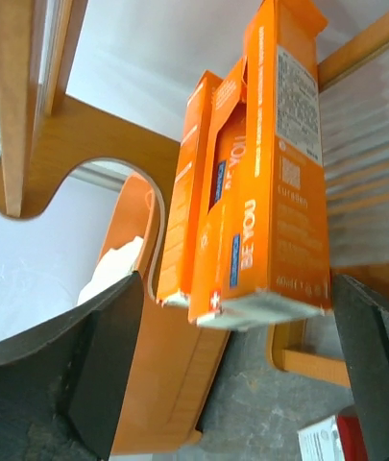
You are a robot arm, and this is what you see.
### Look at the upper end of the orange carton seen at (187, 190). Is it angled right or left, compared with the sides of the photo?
Right.

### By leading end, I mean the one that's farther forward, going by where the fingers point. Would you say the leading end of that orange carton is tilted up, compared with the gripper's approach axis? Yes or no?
Yes.

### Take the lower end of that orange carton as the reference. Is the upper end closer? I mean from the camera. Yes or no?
No.

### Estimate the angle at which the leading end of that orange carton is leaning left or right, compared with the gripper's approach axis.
4 degrees right.

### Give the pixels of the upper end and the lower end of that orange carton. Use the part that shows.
(204, 70) and (171, 305)

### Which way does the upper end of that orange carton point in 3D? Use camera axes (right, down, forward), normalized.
(0.11, -0.91, 0.39)

